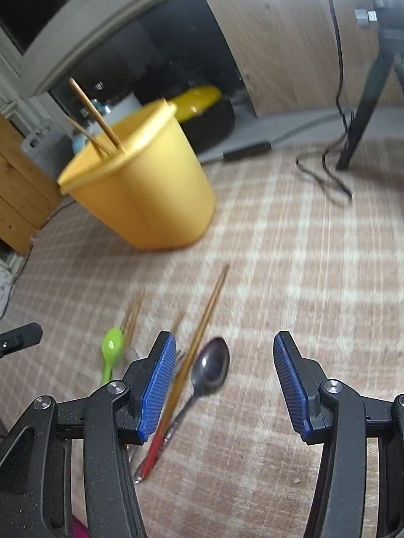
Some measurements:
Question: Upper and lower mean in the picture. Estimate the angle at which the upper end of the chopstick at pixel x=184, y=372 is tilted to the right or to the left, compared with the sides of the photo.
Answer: to the right by 22°

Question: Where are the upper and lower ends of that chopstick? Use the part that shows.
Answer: x=227, y=263 and x=142, y=479

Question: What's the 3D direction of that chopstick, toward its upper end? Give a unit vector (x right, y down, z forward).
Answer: (0.37, -0.83, 0.41)

